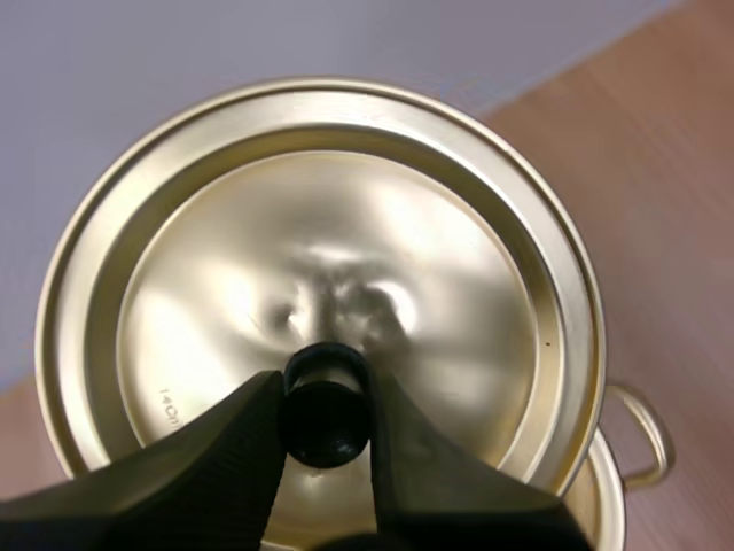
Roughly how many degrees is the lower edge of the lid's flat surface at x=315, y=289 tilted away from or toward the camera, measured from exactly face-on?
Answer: 3 deg away.
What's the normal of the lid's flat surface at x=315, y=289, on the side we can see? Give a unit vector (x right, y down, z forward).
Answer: [0.00, 0.03, -1.00]
